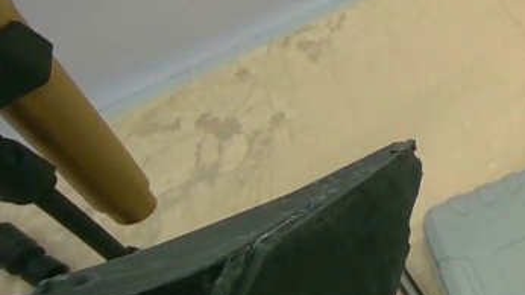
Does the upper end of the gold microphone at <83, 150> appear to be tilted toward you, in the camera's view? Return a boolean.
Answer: true
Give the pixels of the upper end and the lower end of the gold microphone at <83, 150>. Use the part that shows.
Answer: <17, 75> and <143, 219>
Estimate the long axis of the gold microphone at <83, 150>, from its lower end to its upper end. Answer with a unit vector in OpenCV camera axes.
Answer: x=-0.28, y=-0.59, z=-0.75
